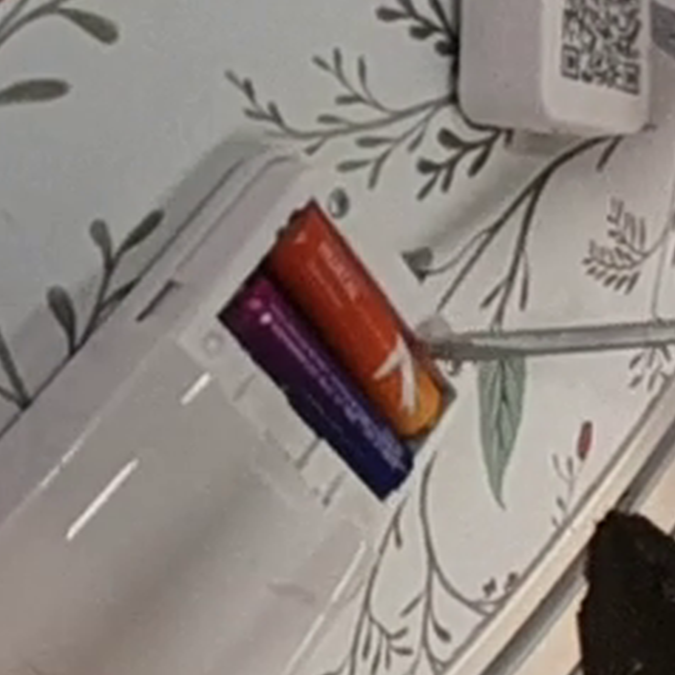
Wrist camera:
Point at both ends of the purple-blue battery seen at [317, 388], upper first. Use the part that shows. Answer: [235, 291] and [400, 484]
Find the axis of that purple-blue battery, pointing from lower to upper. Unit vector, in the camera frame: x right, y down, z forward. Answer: x=-0.52, y=-0.65, z=-0.55
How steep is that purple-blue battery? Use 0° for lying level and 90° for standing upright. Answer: 2°
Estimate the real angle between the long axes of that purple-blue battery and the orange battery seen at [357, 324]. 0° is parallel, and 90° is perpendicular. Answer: 3°
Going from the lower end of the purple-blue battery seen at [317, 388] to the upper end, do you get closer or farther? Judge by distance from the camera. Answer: closer
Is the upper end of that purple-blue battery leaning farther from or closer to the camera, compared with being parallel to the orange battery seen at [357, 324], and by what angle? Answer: 0°
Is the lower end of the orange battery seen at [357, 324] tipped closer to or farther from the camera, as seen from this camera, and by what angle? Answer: 34° farther from the camera
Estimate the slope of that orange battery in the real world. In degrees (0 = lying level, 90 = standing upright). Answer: 1°
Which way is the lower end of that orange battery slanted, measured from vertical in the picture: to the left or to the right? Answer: to the right
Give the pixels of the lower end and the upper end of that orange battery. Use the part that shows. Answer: [429, 428] and [285, 220]
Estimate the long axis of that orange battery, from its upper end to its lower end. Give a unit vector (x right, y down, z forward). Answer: x=0.48, y=0.68, z=0.55
